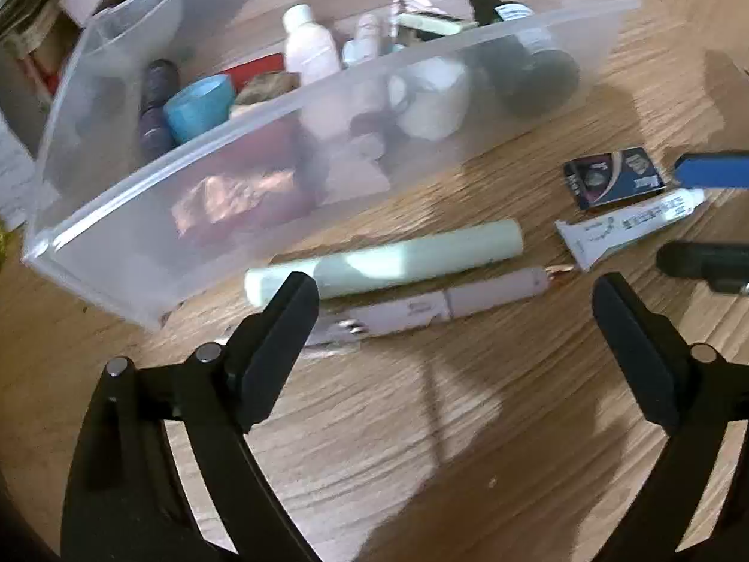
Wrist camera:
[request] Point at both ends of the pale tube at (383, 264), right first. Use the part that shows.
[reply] (523, 240) and (243, 280)
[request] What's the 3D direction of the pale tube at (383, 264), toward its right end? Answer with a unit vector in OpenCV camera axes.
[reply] x=0.99, y=-0.15, z=-0.06
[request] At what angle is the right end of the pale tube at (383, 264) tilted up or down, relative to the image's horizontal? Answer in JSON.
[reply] {"direction": "up", "degrees": 8}
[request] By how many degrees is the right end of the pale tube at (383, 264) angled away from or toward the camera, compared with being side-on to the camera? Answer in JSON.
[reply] {"direction": "toward", "degrees": 2}
